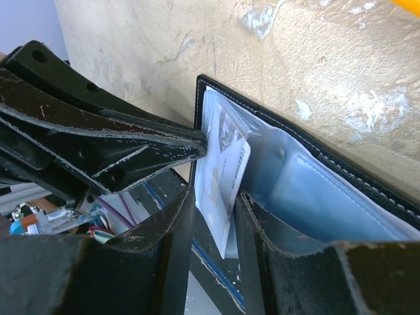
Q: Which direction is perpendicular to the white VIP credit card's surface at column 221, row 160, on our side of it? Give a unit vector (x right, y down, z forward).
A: x=-0.93, y=0.06, z=-0.37
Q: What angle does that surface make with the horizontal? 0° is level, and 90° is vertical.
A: 16°.
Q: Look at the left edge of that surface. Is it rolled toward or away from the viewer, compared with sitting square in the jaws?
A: Away.
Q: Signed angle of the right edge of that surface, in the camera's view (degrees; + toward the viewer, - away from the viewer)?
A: 66
